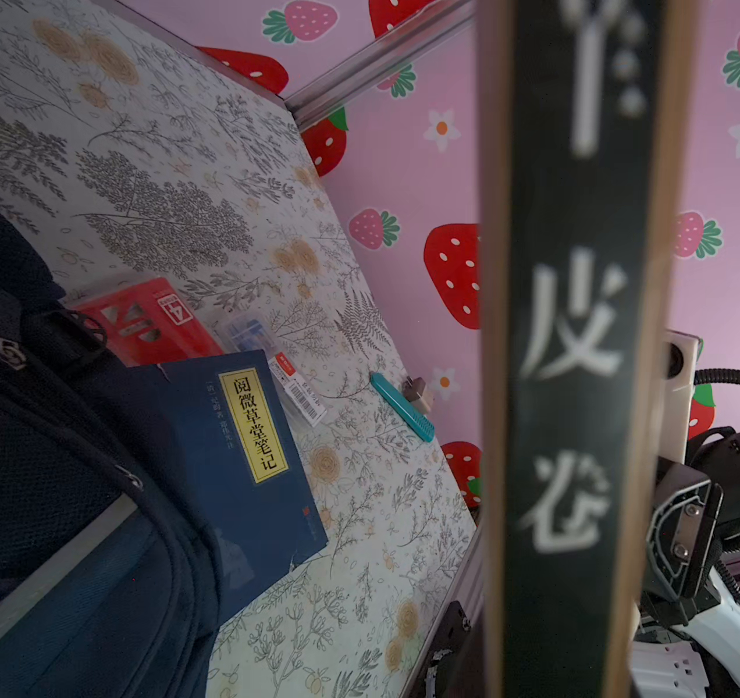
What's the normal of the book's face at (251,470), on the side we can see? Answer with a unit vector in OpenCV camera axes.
[0.73, -0.27, -0.63]
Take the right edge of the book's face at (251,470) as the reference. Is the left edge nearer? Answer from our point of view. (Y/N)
Y
